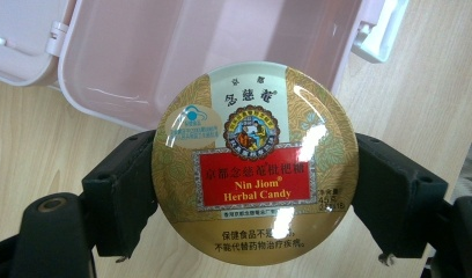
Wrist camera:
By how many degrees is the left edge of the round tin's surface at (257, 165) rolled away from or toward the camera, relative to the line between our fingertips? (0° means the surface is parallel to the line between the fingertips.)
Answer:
Away by 2°.
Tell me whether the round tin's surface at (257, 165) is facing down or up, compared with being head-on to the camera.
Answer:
Down.
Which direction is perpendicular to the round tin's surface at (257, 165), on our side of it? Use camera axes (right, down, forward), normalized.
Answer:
[0.00, 0.08, -1.00]
